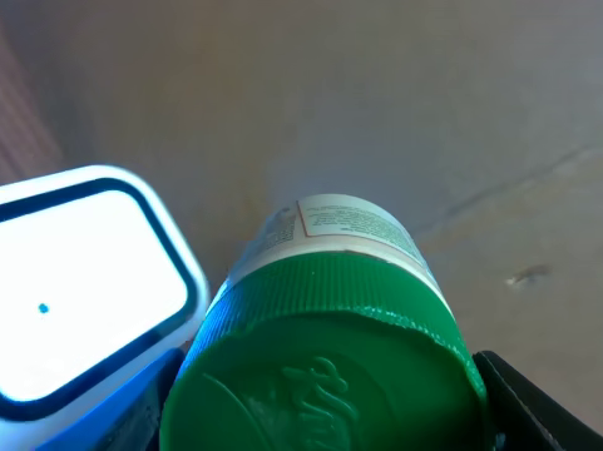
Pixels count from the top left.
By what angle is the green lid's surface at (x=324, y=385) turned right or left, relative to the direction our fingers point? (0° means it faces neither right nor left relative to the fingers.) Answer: 4° right
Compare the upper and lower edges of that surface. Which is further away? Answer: lower
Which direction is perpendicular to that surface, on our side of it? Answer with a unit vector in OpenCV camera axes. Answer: [-0.04, 0.20, -0.98]
